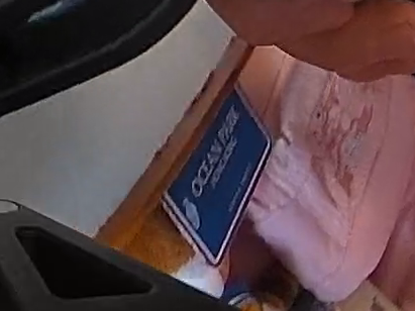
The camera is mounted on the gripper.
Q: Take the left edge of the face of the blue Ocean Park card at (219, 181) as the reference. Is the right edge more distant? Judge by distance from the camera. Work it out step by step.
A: Normal (right, down, forward): x=0.75, y=-0.28, z=-0.60
Result: yep
